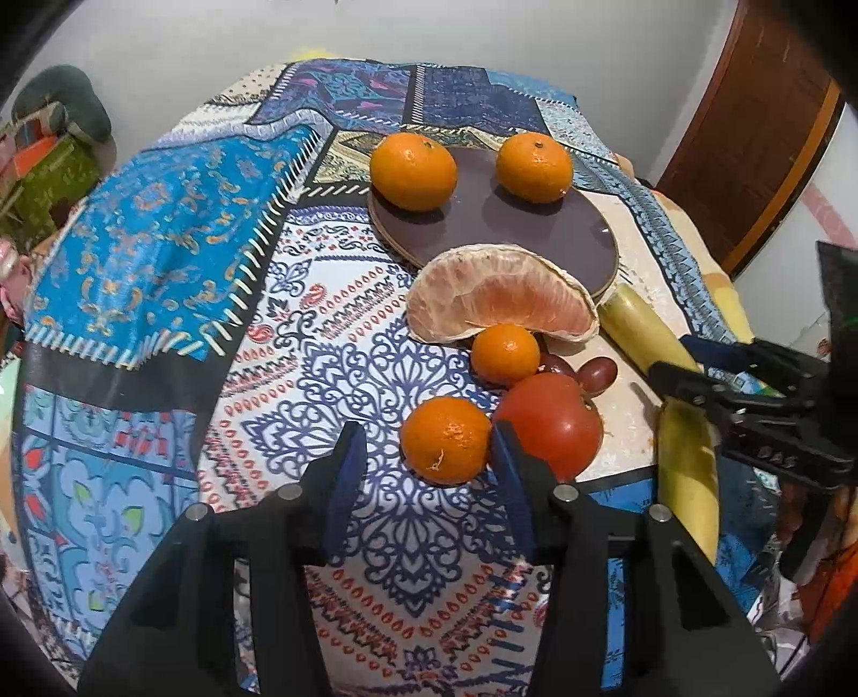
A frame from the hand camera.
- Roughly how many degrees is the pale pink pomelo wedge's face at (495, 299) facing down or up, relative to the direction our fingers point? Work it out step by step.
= Normal (right, down, forward): (0.05, 0.27, -0.96)
Fingers: (-0.01, -0.27, 0.96)
Result: 0°.
